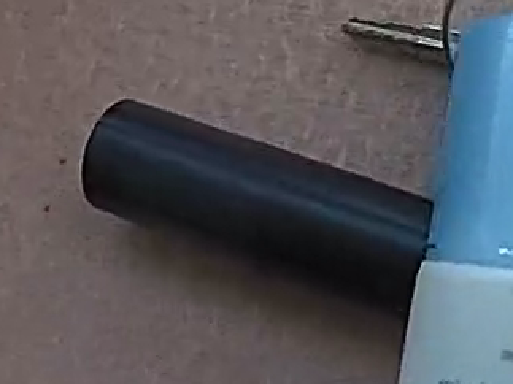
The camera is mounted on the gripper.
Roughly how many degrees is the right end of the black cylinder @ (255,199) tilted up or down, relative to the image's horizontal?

21° down

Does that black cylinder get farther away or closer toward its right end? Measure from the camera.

closer

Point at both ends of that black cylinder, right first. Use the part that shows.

(423,260) and (89,135)

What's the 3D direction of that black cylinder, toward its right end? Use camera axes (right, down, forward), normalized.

x=0.85, y=0.31, z=-0.42

